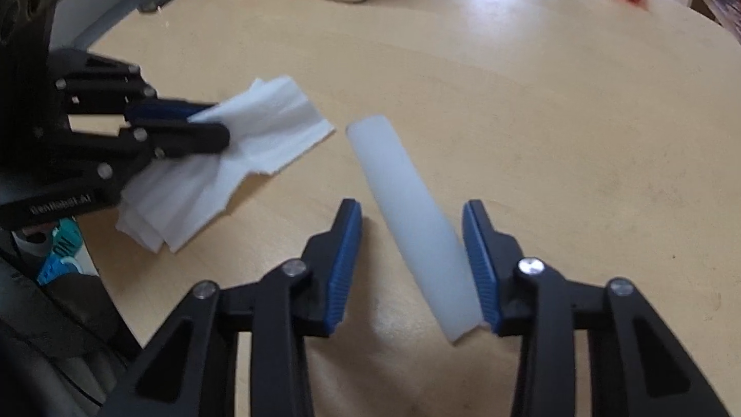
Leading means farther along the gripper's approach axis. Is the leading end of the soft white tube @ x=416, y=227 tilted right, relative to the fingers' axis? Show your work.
Ends: upper x=362, y=119; lower x=472, y=332
Axis, lower to upper (right, down, forward): x=-0.34, y=-0.82, z=0.47
Fingers: x=0.12, y=-0.49, z=0.86
Result: No.
